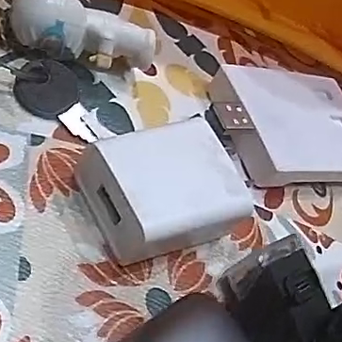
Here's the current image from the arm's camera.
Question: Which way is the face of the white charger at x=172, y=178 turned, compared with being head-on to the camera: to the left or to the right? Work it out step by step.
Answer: Normal (right, down, forward): x=0.44, y=-0.50, z=-0.74
Result: right

